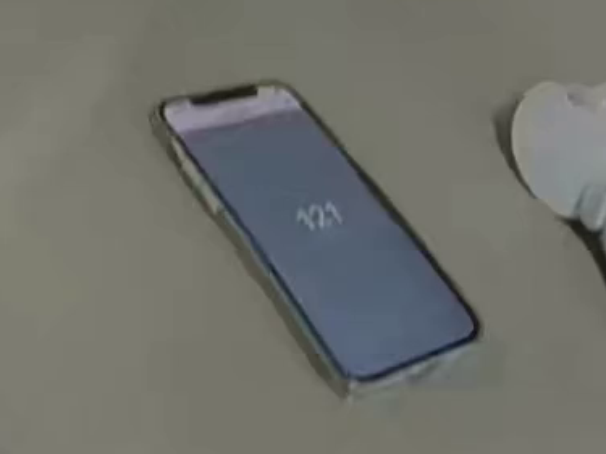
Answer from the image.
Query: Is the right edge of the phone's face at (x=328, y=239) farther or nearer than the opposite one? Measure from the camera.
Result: Farther
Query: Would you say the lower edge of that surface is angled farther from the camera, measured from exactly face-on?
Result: No
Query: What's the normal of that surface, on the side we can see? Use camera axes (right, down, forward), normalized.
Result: x=0.33, y=-0.68, z=-0.66
